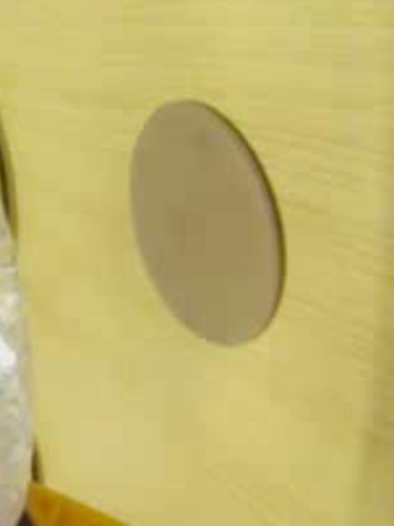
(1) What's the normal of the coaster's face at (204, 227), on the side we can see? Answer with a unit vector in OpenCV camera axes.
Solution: [-0.83, 0.24, -0.50]
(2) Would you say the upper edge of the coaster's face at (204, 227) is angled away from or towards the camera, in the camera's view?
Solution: towards
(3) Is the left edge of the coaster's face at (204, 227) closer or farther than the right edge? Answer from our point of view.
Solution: farther
